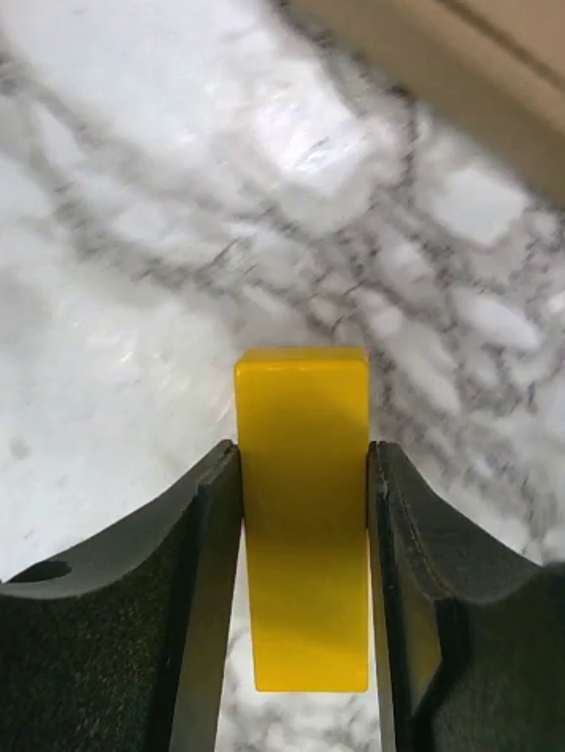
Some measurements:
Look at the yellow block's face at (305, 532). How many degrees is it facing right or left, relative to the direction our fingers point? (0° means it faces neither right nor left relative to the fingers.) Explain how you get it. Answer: Normal (right, down, forward): [-0.10, 0.28, -0.96]
Fingers: [0.05, -0.76, 0.64]
Result: 2 degrees left
